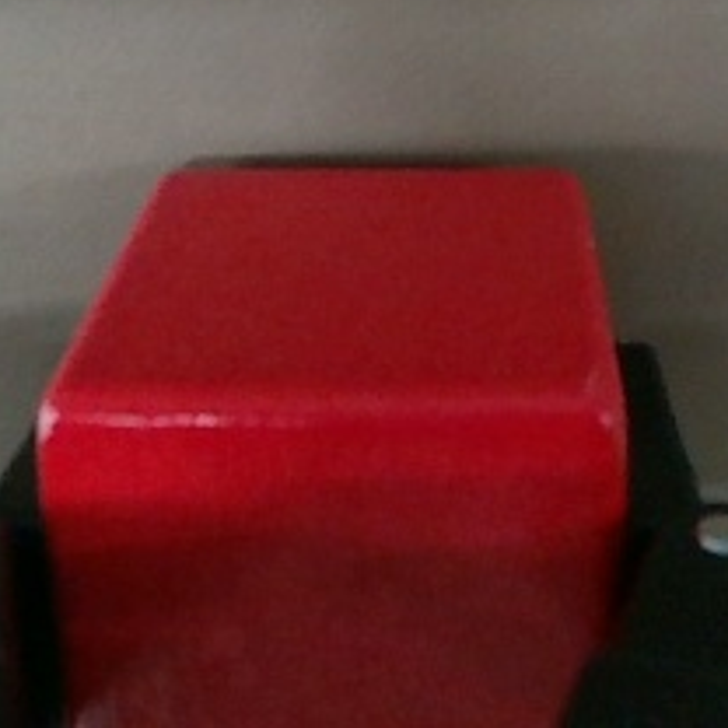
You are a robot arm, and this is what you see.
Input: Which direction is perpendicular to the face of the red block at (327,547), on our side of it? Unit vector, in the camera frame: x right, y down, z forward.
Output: (-0.06, 0.52, -0.85)
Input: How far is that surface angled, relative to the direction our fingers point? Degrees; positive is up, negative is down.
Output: -7
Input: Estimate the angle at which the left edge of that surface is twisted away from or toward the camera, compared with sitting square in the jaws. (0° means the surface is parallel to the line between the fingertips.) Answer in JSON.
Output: {"direction": "away", "degrees": 1}
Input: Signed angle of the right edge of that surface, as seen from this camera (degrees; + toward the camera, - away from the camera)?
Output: 6
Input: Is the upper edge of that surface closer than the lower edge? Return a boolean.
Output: True
